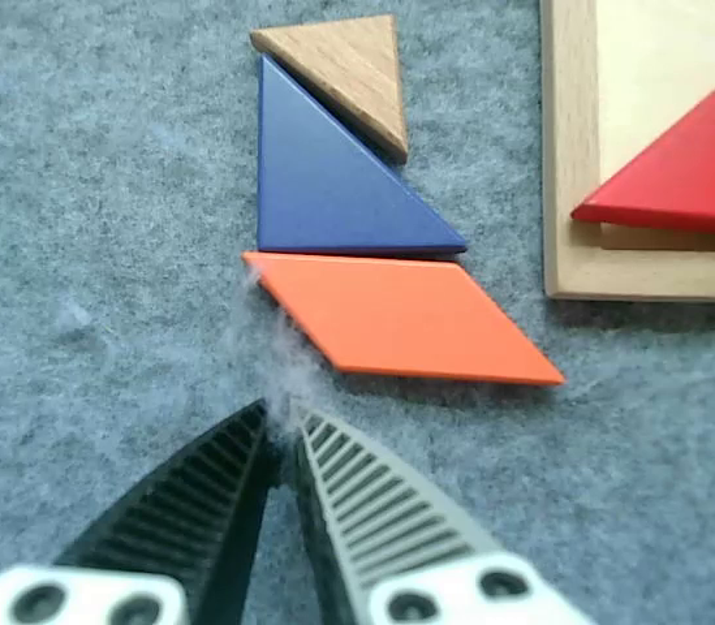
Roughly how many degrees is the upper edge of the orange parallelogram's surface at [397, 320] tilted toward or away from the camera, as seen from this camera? 8° away from the camera
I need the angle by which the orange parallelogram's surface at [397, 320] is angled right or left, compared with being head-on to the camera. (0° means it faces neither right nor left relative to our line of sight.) 5° right
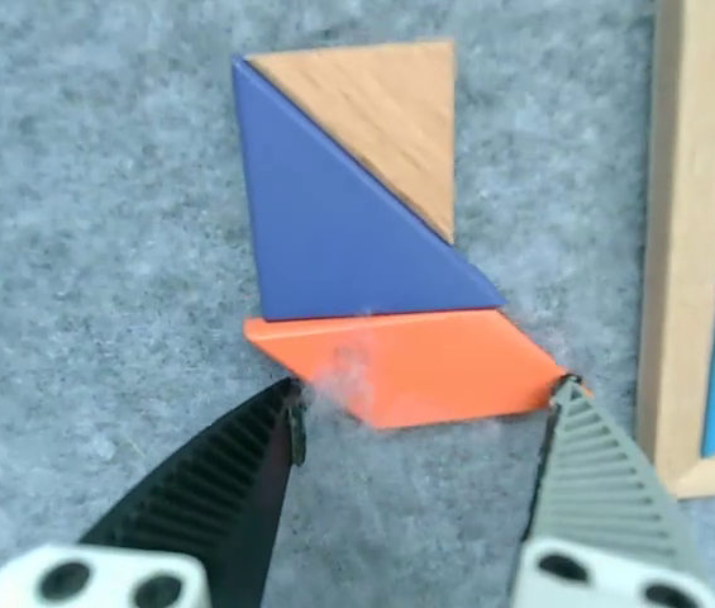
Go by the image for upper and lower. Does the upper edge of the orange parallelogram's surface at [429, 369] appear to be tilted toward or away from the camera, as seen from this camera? toward the camera
